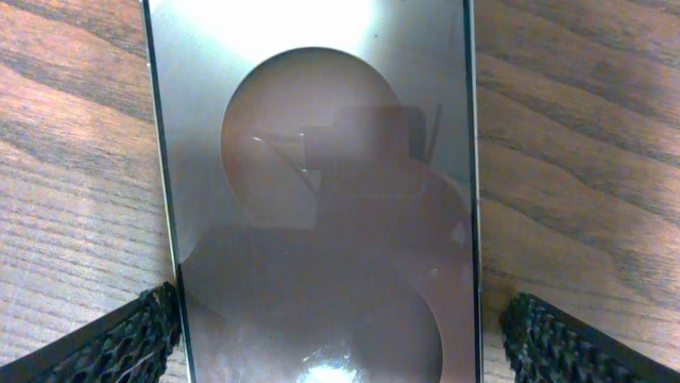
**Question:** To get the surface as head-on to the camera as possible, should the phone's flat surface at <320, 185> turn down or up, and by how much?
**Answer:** turn it 6° up

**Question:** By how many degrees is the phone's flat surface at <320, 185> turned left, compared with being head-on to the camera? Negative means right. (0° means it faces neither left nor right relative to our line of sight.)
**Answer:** 4

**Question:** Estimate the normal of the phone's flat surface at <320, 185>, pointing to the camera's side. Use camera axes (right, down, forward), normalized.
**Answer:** x=-0.01, y=0.12, z=-0.99

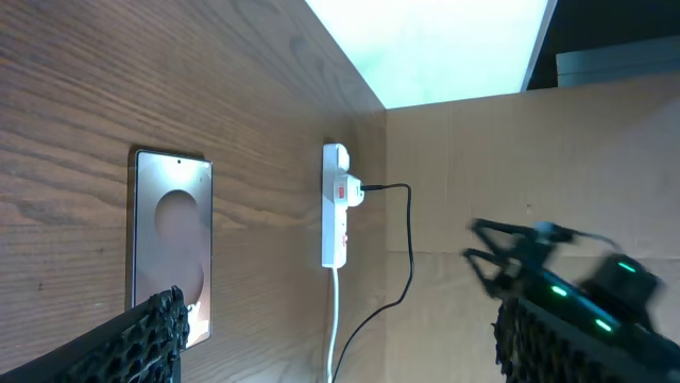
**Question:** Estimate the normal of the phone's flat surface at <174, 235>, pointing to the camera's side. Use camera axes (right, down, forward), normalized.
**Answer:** x=0.92, y=-0.01, z=-0.39

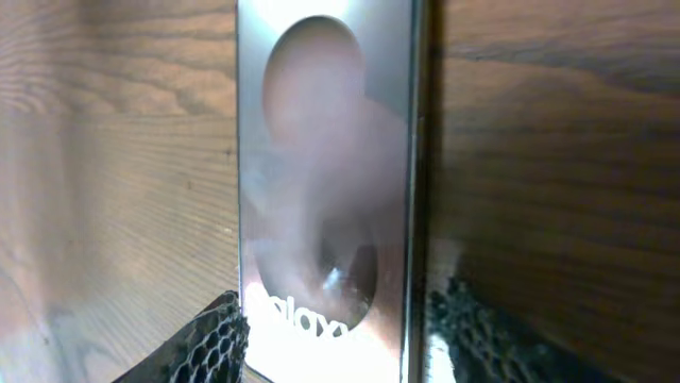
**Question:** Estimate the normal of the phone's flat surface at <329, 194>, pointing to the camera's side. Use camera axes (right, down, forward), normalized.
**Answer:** x=-0.61, y=0.06, z=-0.79

